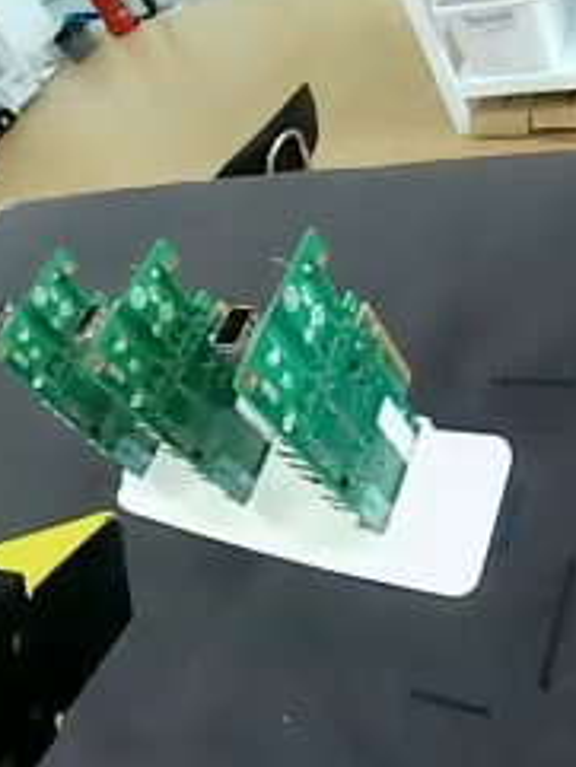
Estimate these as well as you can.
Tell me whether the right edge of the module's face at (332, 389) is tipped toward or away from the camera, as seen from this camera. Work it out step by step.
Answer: Normal (right, down, forward): (0.80, 0.09, -0.59)
Result: Away.
